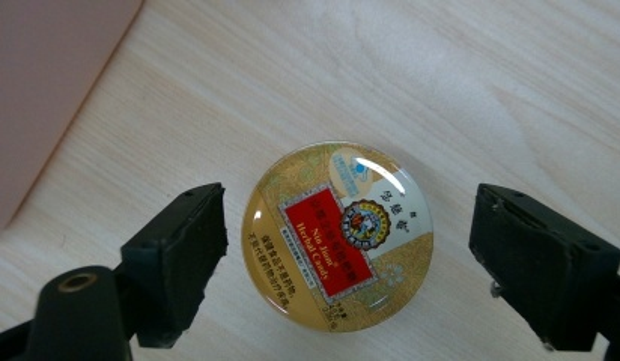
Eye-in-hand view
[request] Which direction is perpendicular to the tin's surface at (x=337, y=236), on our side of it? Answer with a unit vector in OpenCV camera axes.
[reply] [-0.04, 0.03, -1.00]
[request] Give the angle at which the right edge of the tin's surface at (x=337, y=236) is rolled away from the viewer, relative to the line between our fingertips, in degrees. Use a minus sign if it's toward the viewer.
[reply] -1
